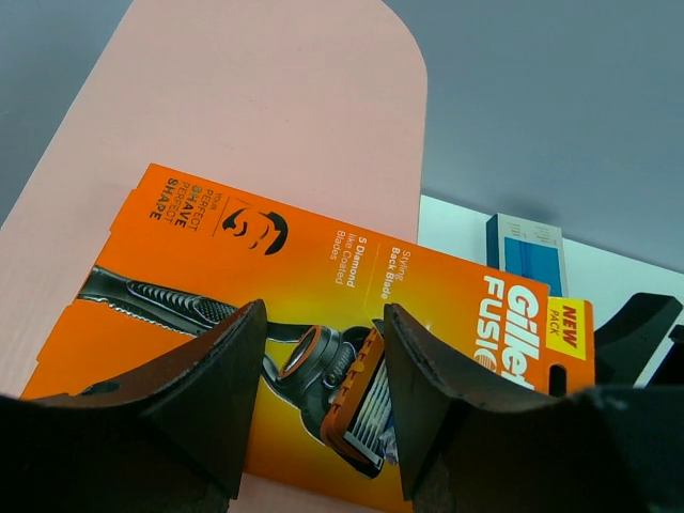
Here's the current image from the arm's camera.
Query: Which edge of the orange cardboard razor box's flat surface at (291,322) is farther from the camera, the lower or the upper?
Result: The upper edge.
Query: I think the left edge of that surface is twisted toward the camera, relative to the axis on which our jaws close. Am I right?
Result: Yep.
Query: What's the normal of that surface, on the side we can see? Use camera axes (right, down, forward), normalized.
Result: [0.19, -0.37, -0.91]
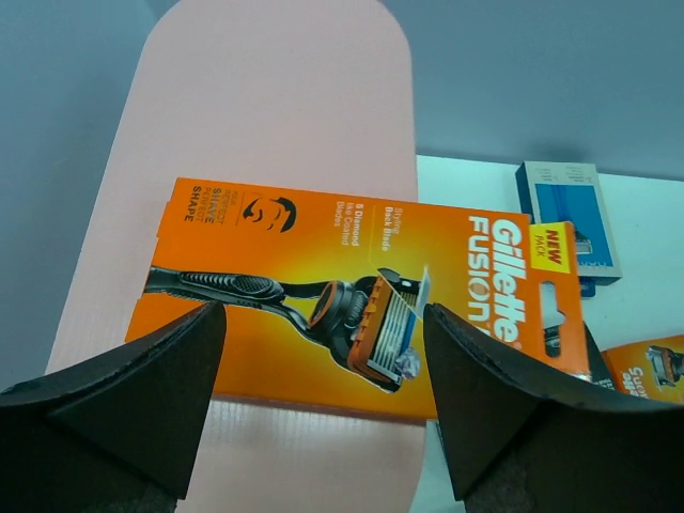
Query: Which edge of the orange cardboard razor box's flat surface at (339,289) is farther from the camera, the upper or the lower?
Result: The upper edge.
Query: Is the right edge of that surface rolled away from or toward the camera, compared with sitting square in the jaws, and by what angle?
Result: Away from the camera by 2 deg.
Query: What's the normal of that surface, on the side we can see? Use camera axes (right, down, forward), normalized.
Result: [0.03, -0.39, -0.92]
